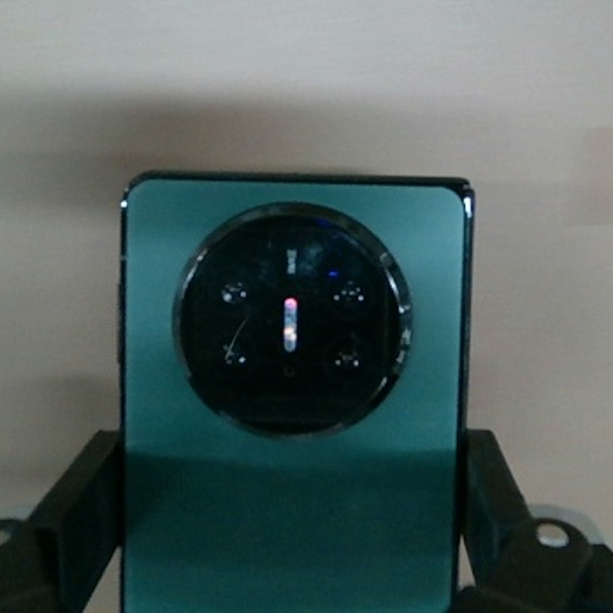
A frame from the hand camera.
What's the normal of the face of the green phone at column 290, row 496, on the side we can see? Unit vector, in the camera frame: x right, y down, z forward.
x=-0.04, y=0.24, z=-0.97
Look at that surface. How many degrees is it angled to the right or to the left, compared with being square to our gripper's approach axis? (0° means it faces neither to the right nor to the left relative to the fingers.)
0 deg
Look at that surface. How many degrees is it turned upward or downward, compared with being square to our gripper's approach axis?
0 deg
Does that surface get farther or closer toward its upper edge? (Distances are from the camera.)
closer
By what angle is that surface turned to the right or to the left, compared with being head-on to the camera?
4 deg left
